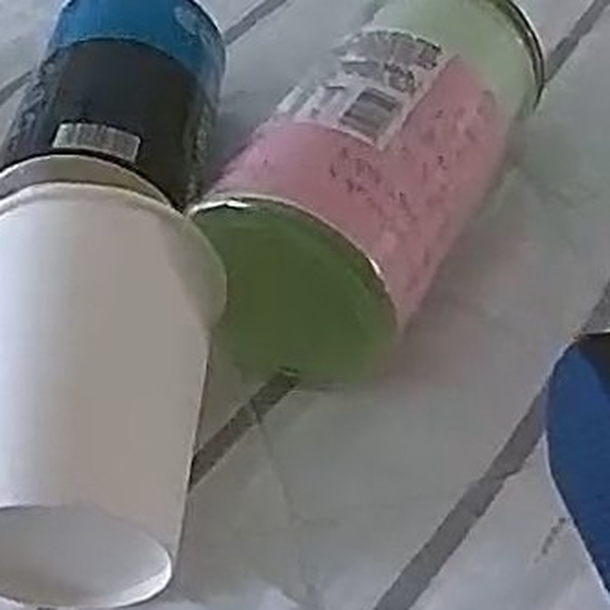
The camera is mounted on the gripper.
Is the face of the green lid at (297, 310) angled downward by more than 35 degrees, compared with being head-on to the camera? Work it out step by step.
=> Normal (right, down, forward): [-0.32, 0.66, -0.68]
Result: Yes.
